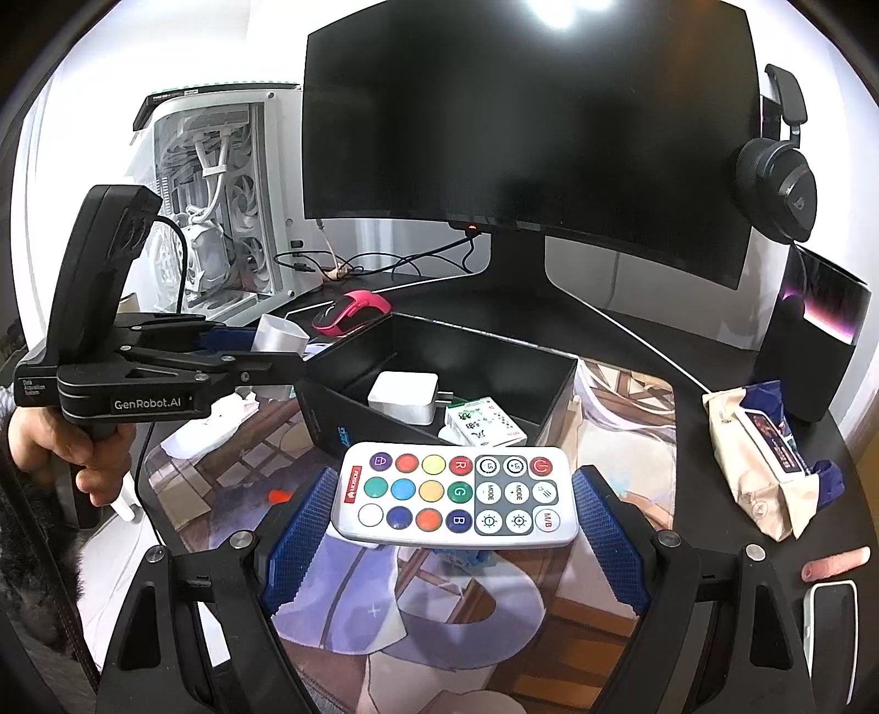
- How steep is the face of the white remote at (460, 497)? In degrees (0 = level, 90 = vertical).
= 9 deg.
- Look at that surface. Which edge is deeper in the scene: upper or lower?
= Upper.
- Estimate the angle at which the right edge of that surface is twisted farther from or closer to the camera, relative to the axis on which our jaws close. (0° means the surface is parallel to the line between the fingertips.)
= 0 deg.
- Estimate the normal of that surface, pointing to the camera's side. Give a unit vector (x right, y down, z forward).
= x=-0.03, y=-0.77, z=-0.64
